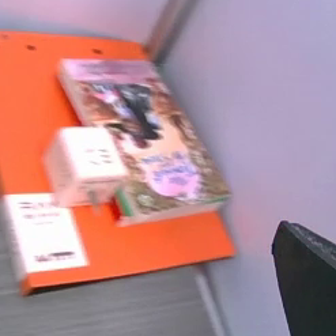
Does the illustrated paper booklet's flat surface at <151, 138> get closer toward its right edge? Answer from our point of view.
No.
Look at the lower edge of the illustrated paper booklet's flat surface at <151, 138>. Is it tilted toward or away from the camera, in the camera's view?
Toward.
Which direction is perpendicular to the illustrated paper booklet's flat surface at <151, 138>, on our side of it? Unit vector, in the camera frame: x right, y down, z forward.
x=0.50, y=-0.56, z=-0.66
